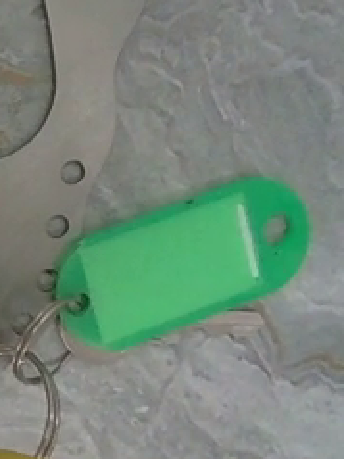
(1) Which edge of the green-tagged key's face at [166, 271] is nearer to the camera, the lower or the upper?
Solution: upper
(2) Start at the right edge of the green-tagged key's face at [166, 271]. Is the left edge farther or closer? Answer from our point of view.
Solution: closer
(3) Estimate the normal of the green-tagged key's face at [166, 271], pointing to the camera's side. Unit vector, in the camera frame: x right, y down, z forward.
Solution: x=0.48, y=0.16, z=-0.86
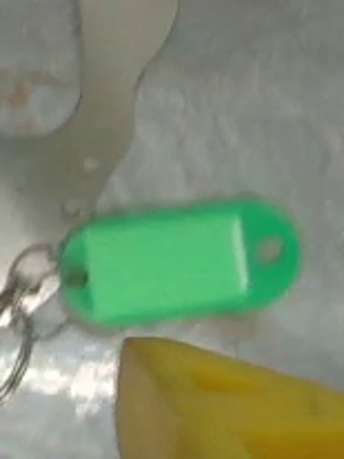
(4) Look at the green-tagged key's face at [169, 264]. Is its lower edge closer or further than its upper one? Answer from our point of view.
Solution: further
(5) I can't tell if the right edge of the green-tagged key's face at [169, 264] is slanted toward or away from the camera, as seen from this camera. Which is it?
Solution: away
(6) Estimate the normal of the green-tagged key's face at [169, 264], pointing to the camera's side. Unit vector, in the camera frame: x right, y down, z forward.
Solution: x=0.19, y=0.18, z=-0.96
